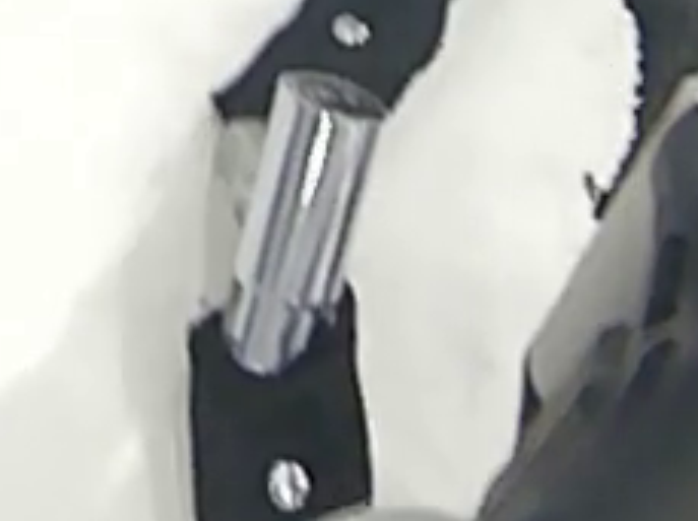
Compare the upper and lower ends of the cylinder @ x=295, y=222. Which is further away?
lower
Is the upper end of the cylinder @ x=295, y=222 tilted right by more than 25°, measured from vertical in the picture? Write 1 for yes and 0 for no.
0
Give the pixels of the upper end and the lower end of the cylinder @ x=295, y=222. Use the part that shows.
x=334, y=76 and x=254, y=374
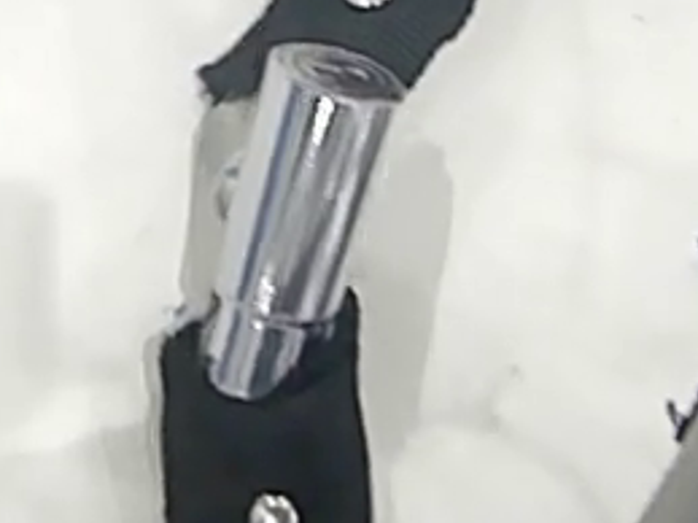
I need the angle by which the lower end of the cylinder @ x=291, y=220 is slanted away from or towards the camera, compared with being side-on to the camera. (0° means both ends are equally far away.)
18° away
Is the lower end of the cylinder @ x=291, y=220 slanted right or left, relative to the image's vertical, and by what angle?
15° left
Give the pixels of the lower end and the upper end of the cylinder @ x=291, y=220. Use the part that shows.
x=244, y=400 and x=336, y=47
